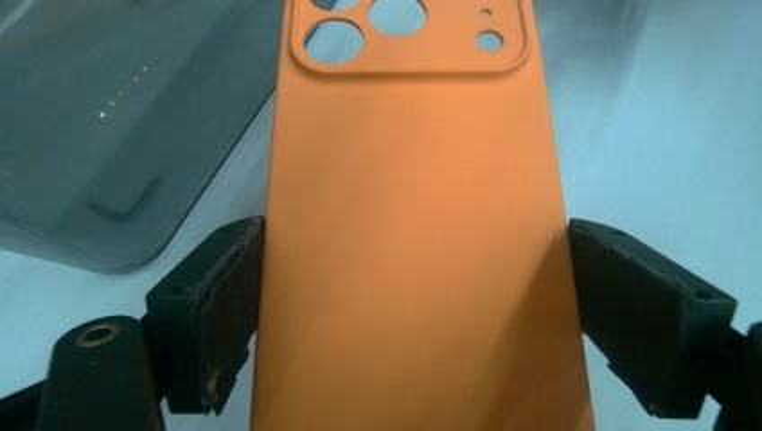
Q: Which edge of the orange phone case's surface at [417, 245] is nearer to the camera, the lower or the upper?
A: the lower edge
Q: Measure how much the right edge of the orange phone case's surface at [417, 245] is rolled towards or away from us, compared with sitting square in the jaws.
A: away from us by 1°
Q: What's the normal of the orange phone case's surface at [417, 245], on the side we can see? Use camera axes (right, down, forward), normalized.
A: [0.01, -0.27, -0.96]
